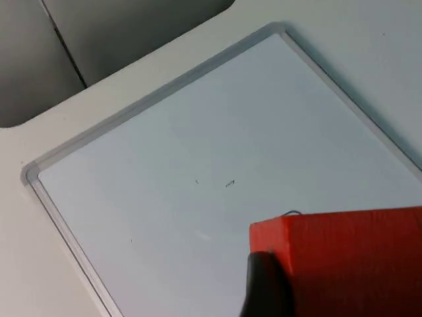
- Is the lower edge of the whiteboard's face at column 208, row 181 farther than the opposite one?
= No
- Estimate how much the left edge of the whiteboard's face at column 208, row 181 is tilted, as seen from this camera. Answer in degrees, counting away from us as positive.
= 0
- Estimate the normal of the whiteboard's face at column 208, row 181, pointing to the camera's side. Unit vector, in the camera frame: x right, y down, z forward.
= (0.00, -0.40, -0.92)
